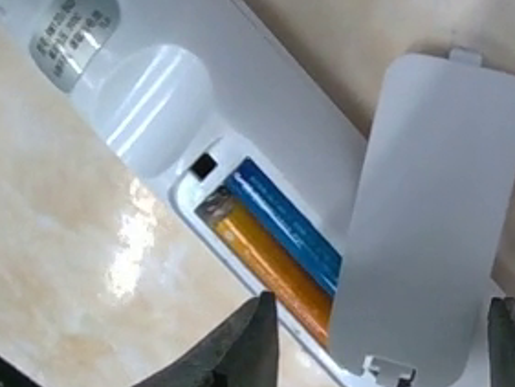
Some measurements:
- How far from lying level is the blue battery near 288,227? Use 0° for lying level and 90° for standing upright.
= 0°.
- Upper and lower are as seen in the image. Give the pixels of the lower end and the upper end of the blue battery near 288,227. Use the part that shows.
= 342,284 and 233,170
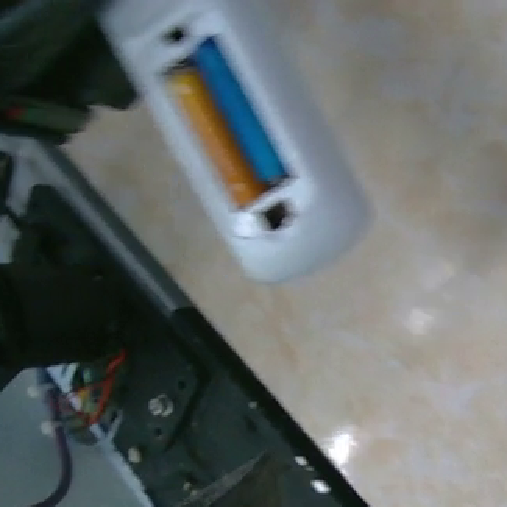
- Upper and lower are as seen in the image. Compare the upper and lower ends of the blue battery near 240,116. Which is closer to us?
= The lower end.
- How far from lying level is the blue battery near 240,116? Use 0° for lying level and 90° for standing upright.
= 14°.
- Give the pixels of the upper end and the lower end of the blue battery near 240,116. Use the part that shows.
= 199,44 and 277,182
